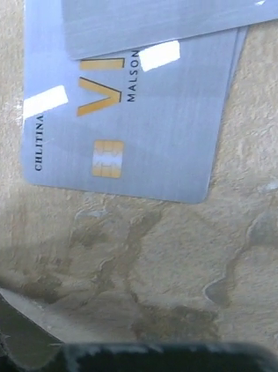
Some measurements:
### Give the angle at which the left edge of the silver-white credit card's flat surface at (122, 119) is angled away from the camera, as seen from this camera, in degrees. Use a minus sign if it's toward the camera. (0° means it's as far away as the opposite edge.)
10

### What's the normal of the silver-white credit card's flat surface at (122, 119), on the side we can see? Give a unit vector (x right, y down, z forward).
x=-0.15, y=0.25, z=-0.96

